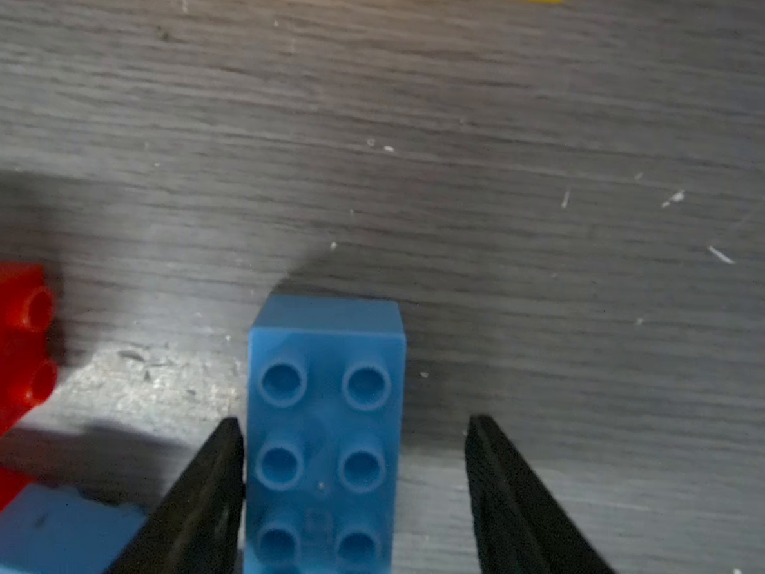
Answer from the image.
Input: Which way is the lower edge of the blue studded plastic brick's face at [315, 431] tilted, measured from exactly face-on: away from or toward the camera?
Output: Away
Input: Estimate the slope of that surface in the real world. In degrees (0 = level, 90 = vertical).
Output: 5 deg
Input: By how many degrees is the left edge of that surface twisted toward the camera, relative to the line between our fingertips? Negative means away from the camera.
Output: 2
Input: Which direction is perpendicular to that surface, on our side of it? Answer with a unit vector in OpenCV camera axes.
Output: [0.07, 0.22, -0.97]
